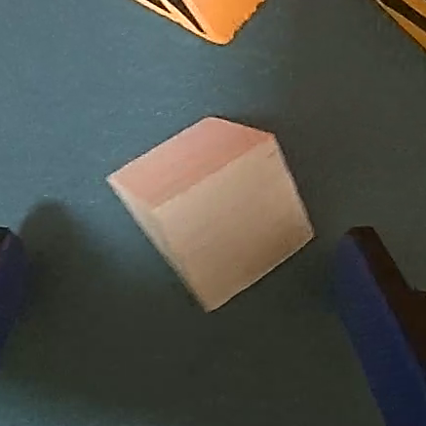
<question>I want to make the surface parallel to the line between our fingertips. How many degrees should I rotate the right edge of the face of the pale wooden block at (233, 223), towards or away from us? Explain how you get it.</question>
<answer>Normal (right, down, forward): x=0.49, y=0.39, z=-0.78
Line between the fingertips: x=1.00, y=0.00, z=0.06
Result: turn it towards us by 26°</answer>
